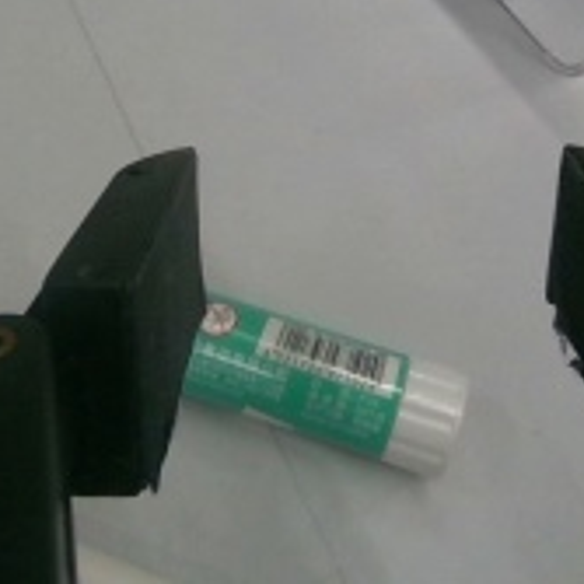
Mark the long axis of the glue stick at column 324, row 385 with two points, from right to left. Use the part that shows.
column 458, row 434 and column 196, row 338
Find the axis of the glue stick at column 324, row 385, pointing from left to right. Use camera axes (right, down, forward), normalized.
[0.94, 0.33, -0.09]
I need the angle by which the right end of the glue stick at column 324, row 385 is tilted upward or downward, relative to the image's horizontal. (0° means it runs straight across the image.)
20 degrees down
